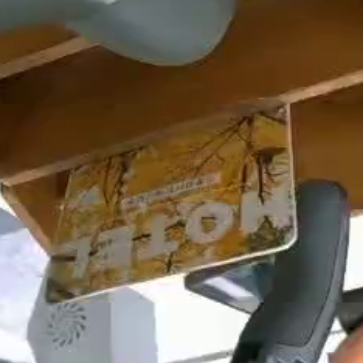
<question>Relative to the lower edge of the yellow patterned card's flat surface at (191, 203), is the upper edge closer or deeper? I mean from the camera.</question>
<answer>Deeper</answer>
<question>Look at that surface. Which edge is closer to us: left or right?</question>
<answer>The right edge</answer>
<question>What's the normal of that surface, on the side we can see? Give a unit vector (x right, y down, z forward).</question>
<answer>[-0.43, -0.56, -0.71]</answer>
